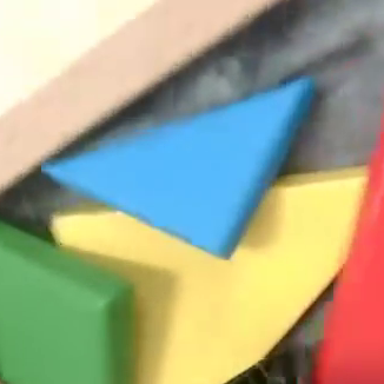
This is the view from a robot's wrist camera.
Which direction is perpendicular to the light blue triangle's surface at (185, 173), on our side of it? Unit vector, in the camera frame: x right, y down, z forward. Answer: x=-0.25, y=-0.22, z=-0.94
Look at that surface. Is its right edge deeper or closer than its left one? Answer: closer
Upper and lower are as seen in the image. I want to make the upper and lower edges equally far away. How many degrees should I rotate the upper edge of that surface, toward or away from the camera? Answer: turn it toward the camera by 15 deg
